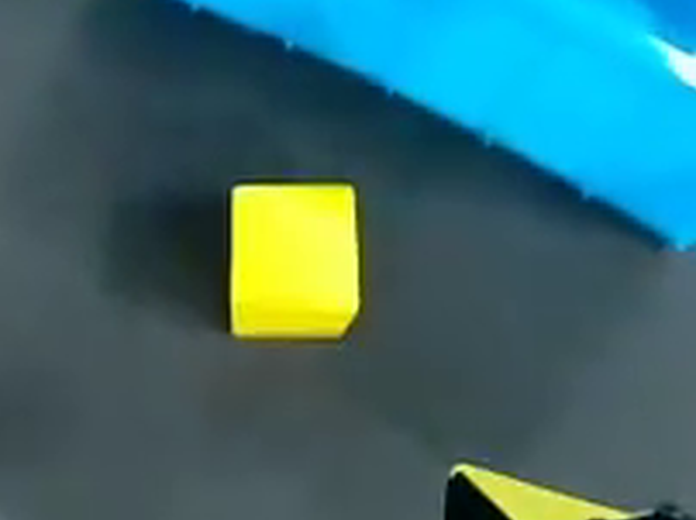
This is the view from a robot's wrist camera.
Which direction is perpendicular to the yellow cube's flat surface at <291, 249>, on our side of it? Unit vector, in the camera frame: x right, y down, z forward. x=0.14, y=-0.30, z=-0.94
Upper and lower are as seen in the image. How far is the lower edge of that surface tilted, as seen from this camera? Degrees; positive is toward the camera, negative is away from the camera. 18
